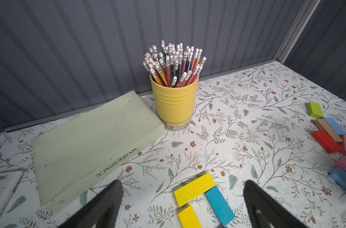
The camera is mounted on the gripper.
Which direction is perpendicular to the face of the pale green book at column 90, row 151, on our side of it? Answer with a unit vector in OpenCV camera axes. (-0.01, -0.64, -0.77)
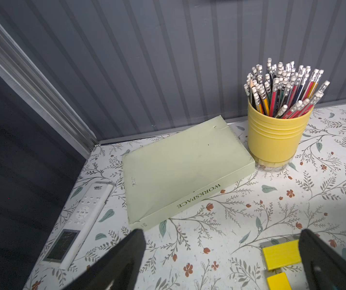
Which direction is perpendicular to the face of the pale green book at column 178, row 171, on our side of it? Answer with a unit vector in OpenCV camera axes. (-0.28, -0.65, -0.70)
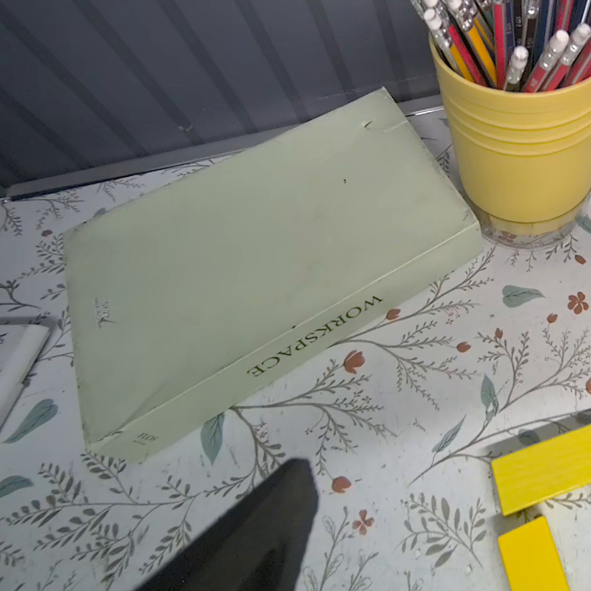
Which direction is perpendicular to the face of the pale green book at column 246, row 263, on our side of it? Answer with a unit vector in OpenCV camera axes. (-0.41, -0.43, -0.81)
